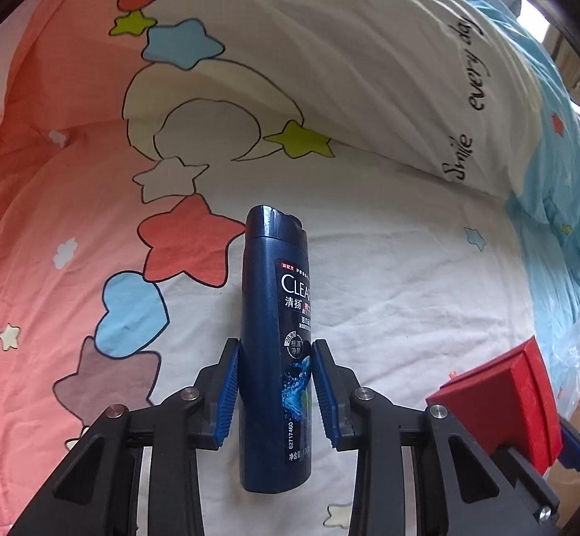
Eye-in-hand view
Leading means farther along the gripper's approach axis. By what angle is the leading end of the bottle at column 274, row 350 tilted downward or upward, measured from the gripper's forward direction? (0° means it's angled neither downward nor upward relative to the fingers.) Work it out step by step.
Ends: upper column 276, row 205; lower column 272, row 493
Axis, lower to upper (right, down, forward): x=-0.01, y=-0.92, z=0.38
Fingers: x=-0.06, y=-0.21, z=0.98
Result: 55 degrees upward
